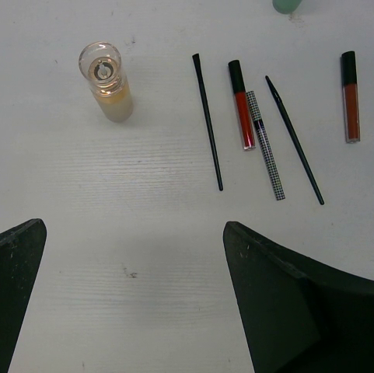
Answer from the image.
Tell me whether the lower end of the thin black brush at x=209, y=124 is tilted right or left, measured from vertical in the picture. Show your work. Ends: lower x=221, y=190; upper x=195, y=54
Result: Right.
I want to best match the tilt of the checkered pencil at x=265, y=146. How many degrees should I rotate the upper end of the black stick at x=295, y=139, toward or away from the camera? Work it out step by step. Ends: upper x=267, y=75; lower x=322, y=205
Axis, lower to upper (right, down, forward): x=-0.37, y=-0.93, z=0.03
Other ends: upper x=249, y=91; lower x=280, y=200
Other axis, lower to upper: x=-0.27, y=-0.96, z=0.02
Result: Turn it away from the camera by 2 degrees.
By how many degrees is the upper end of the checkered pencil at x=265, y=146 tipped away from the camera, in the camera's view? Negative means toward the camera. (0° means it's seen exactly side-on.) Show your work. Ends: upper x=249, y=91; lower x=280, y=200
Axis, lower to upper (right, down, forward): x=-0.27, y=-0.96, z=0.02
Result: 4
